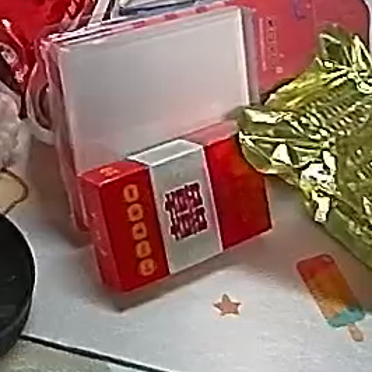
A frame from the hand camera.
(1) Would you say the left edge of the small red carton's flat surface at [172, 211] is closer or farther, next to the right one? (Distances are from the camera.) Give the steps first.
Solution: Normal (right, down, forward): x=0.51, y=0.19, z=-0.84
Result: closer
